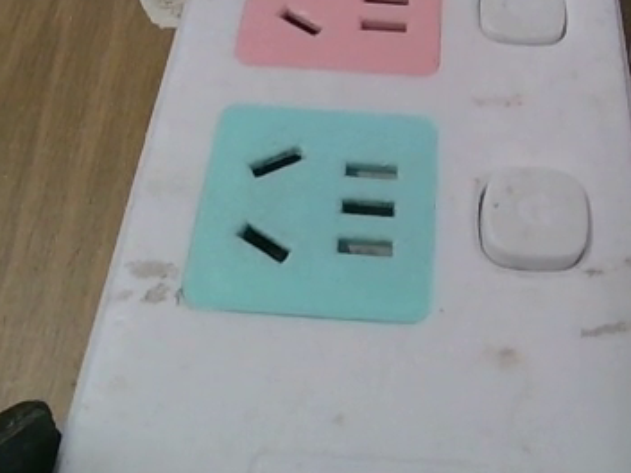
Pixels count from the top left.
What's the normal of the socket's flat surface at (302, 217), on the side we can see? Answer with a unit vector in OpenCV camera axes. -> [-0.07, -0.43, -0.90]
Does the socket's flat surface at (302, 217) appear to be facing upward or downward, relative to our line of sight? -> up
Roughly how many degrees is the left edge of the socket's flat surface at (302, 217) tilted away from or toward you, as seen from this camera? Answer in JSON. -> {"direction": "away", "degrees": 6}
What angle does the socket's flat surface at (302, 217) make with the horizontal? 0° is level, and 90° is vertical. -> 1°
